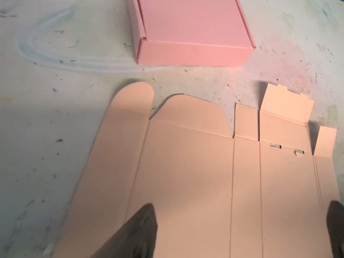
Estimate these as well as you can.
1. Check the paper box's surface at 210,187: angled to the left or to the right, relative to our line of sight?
to the right
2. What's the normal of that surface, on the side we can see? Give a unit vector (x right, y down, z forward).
x=0.22, y=-0.31, z=-0.92
